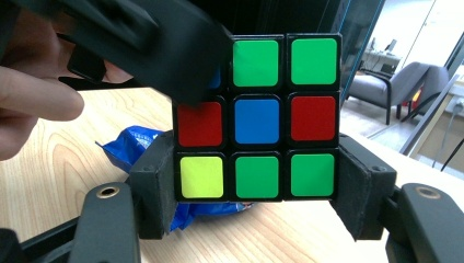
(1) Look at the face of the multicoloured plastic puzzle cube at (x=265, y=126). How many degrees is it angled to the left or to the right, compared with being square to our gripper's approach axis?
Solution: 0 deg
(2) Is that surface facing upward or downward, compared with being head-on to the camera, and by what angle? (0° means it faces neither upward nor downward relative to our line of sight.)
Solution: 5 deg down
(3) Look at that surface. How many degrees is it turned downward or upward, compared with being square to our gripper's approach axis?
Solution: 12 deg up
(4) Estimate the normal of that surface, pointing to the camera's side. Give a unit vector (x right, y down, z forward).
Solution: (0.01, 0.10, -0.99)
